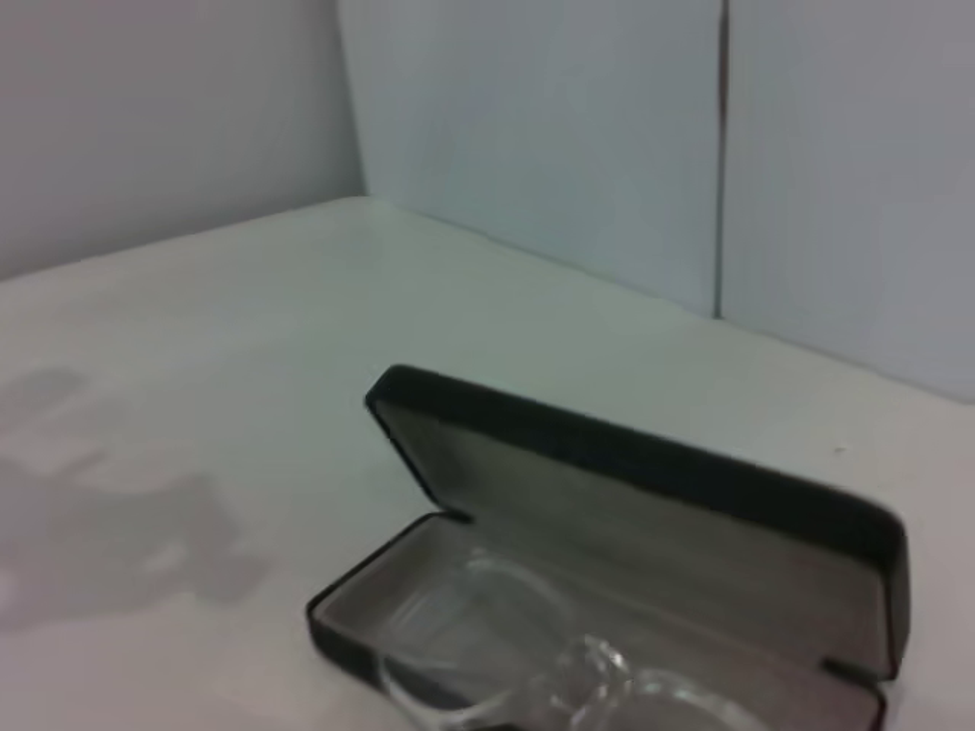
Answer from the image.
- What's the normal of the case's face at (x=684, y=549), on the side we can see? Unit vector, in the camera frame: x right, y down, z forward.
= [-0.52, 0.73, -0.45]
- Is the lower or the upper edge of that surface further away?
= Lower
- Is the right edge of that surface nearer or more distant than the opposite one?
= Nearer
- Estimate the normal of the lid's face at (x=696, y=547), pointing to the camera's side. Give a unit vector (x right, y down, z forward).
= [-0.51, 0.74, -0.43]
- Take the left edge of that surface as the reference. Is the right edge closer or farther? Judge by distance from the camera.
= Closer
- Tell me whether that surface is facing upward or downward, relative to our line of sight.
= Down
